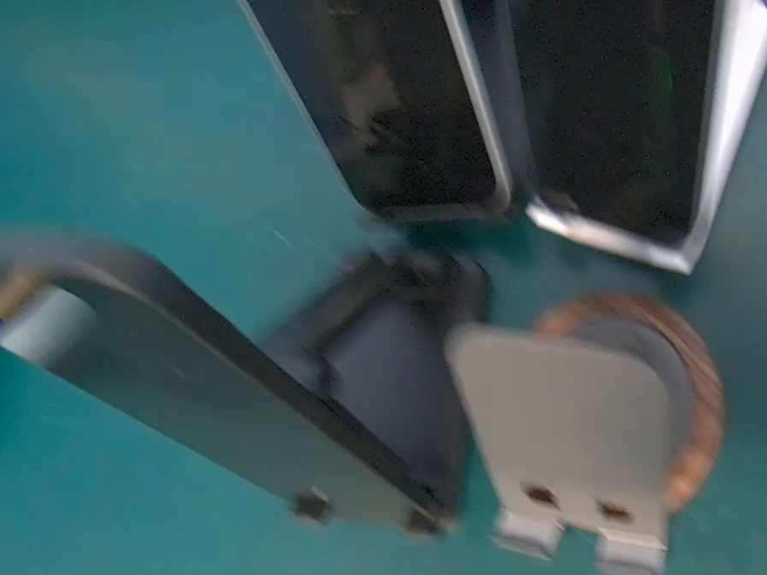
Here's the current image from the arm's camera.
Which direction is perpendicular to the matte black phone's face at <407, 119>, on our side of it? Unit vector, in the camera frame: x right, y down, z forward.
x=-0.32, y=0.72, z=-0.62

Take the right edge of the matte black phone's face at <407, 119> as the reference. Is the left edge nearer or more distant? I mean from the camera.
More distant.

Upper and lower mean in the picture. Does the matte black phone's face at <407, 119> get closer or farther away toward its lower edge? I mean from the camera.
Farther away.

